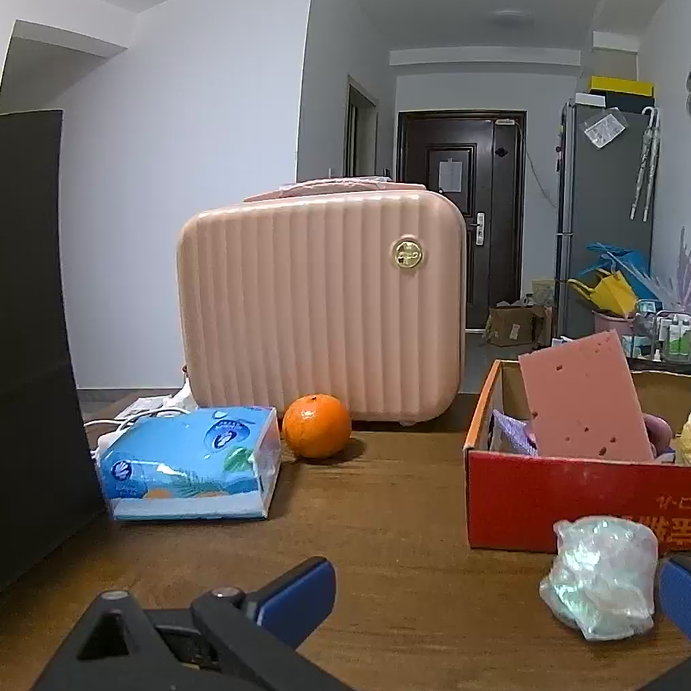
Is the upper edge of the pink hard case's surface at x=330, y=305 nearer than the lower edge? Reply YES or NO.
YES
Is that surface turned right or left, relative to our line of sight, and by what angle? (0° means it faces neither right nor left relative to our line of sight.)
Left by 17 degrees
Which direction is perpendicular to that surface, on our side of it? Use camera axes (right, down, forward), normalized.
x=-0.27, y=0.21, z=-0.94
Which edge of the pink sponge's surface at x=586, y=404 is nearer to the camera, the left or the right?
Right
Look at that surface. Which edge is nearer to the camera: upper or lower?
Lower
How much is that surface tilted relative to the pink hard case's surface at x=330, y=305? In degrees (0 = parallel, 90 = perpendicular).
46 degrees
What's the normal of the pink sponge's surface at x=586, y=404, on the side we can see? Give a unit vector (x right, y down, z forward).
x=-0.55, y=-0.47, z=-0.69
